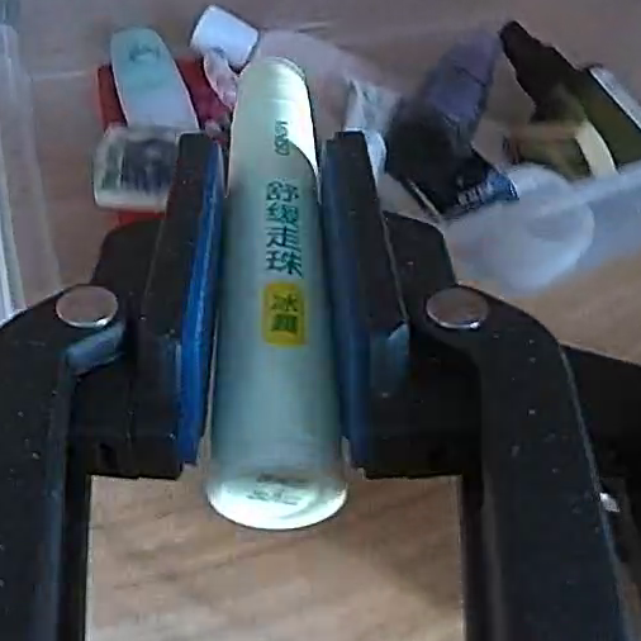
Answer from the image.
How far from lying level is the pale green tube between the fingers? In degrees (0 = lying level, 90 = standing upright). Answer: 13°
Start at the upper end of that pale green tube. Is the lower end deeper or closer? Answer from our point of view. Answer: closer
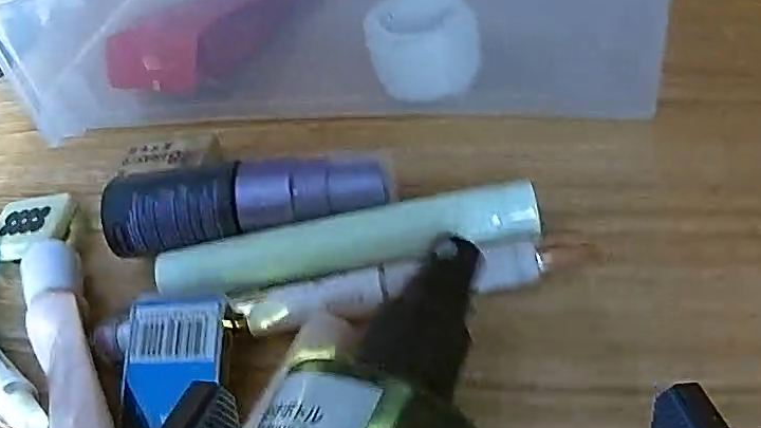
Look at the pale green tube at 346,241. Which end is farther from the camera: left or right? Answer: the left end
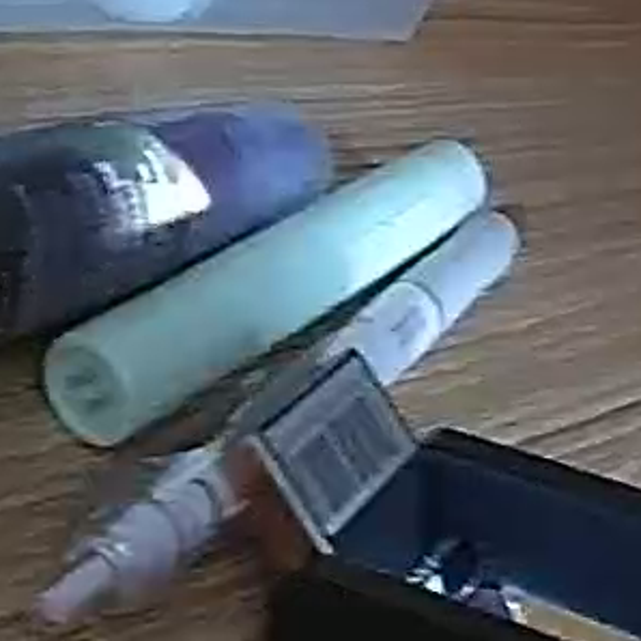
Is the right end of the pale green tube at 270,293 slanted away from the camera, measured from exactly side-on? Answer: yes
